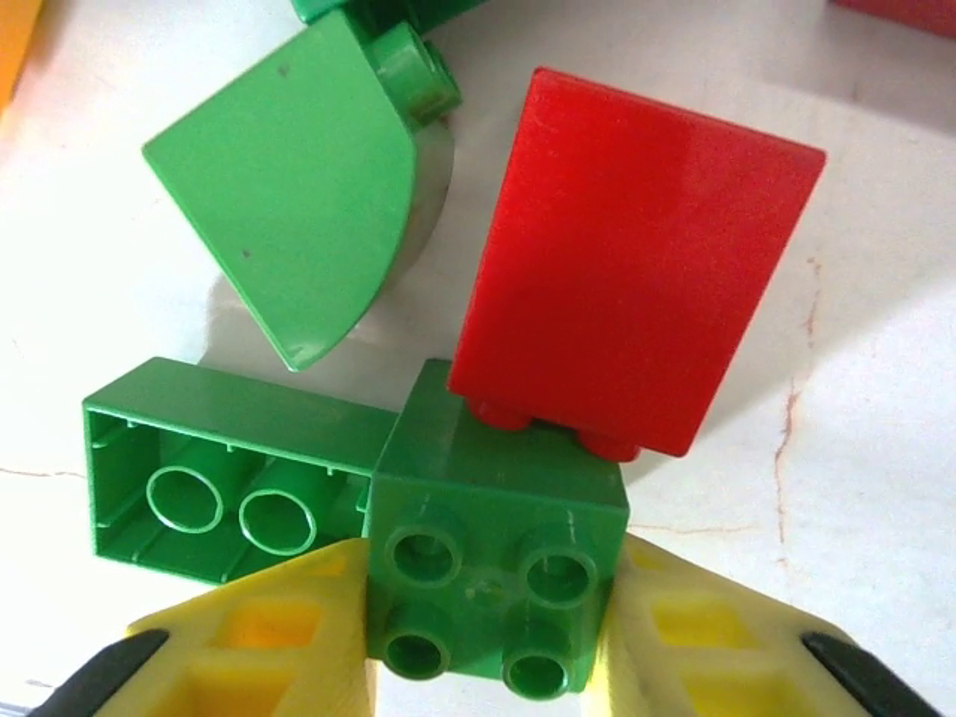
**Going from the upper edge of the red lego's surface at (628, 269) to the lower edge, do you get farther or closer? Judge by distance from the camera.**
farther

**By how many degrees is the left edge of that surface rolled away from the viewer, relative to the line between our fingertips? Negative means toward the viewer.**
6

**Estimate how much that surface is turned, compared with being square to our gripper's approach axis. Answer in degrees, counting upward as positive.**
4

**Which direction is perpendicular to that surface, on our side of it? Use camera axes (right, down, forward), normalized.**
(-0.12, 0.39, -0.91)

